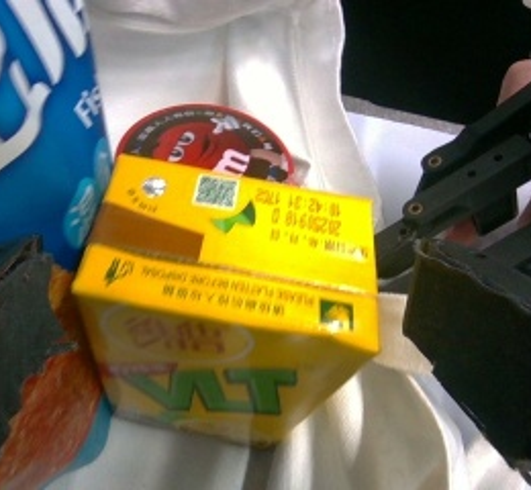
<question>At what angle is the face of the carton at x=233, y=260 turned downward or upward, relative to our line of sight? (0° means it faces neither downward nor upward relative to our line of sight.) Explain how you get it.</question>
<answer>Normal (right, down, forward): (0.19, -0.53, -0.83)
Result: up by 30°</answer>
